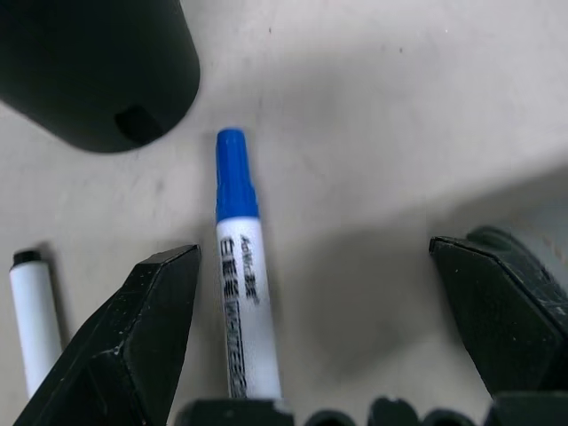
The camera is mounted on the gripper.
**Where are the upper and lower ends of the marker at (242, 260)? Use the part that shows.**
(229, 128) and (256, 402)

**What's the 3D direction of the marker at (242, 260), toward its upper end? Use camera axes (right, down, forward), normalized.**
x=-0.13, y=-0.94, z=0.31

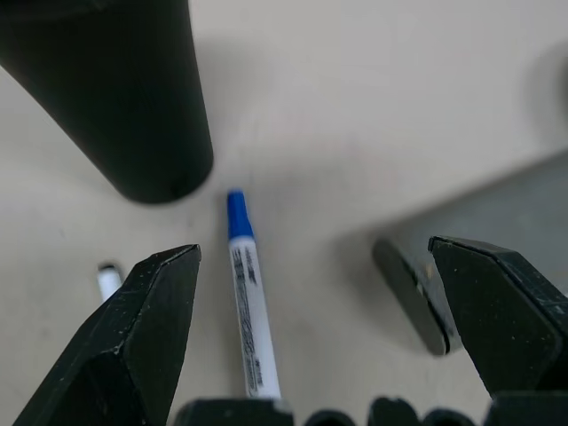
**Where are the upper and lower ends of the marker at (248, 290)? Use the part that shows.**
(234, 190) and (264, 400)

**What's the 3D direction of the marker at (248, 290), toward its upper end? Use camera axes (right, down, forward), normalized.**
x=-0.18, y=-0.88, z=0.44

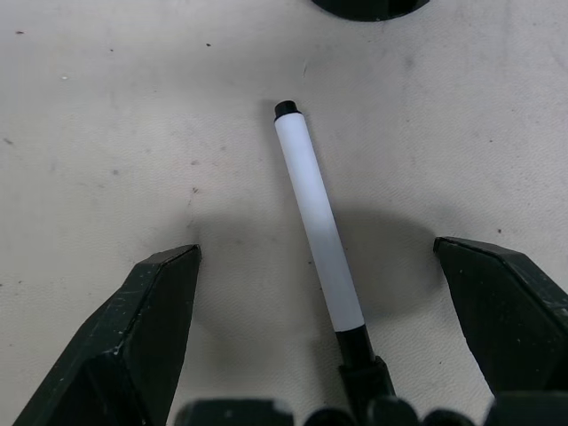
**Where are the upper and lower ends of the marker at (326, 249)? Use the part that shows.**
(283, 101) and (373, 413)

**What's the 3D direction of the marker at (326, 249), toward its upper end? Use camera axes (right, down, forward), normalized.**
x=-0.26, y=-0.95, z=0.14

